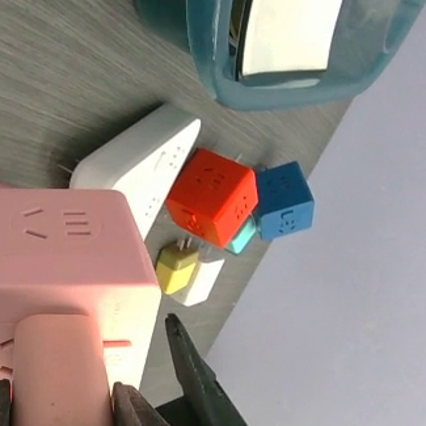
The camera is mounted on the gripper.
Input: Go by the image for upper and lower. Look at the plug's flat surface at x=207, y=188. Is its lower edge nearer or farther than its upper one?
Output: Nearer
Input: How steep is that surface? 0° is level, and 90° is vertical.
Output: 84 degrees
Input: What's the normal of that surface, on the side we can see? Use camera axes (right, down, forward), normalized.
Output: x=-0.09, y=-0.39, z=-0.92
